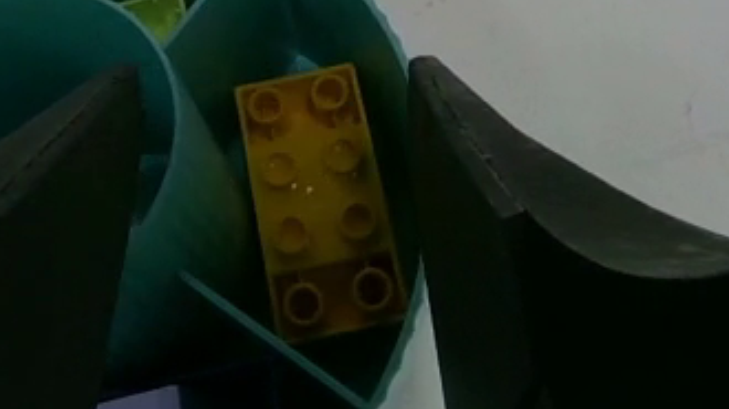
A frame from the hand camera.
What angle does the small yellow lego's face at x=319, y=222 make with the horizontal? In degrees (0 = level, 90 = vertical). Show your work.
Normal (right, down, forward): [-0.10, -0.20, -0.98]
Up: [-0.04, -0.28, -0.96]
Result: 6 degrees
